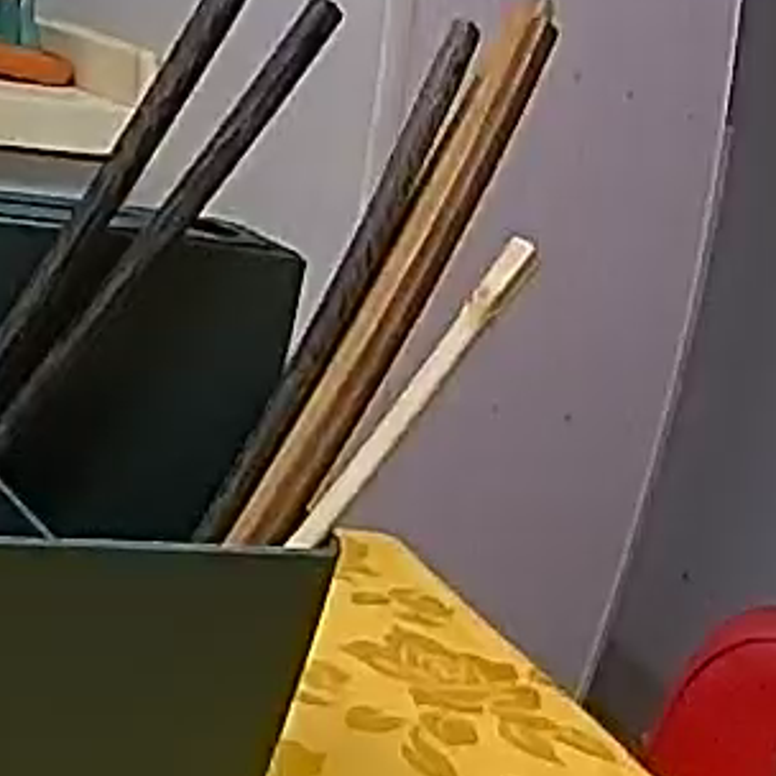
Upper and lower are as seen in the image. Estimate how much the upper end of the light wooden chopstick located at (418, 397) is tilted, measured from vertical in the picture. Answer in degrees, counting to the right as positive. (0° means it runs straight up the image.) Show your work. Ends: upper (530, 242); lower (298, 548)
Result: 37
